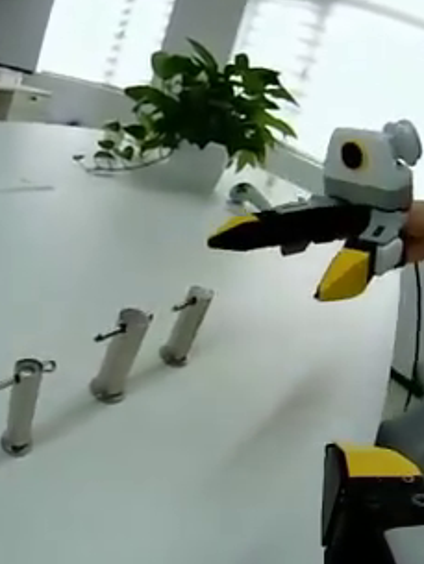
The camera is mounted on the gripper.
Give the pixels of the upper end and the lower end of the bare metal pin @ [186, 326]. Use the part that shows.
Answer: [203, 286] and [169, 365]
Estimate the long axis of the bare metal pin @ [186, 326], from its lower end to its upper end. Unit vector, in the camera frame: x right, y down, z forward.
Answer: [0.36, -0.86, -0.37]
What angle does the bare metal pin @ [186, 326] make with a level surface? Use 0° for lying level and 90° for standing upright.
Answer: 88 degrees
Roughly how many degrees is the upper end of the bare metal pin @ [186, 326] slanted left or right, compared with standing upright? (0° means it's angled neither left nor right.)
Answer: Left by 1 degree
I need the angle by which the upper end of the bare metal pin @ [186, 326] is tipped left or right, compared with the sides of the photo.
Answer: Right by 23 degrees
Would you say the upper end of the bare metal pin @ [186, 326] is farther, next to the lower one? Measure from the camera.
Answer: No
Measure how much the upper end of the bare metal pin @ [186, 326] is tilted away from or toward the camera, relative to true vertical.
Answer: Away by 1 degree
